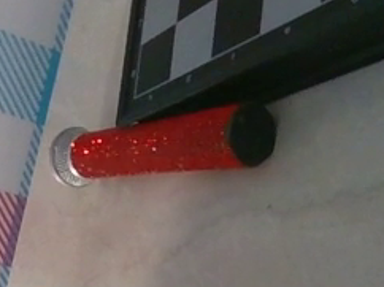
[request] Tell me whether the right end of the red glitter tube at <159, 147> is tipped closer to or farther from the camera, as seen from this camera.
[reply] Closer
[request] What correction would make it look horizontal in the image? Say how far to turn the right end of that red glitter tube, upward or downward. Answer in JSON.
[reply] {"turn": "down", "degrees": 7}
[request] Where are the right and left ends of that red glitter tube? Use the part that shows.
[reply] <275, 133> and <51, 160>
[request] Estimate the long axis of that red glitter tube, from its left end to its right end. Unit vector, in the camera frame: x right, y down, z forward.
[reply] (0.66, -0.06, -0.75)
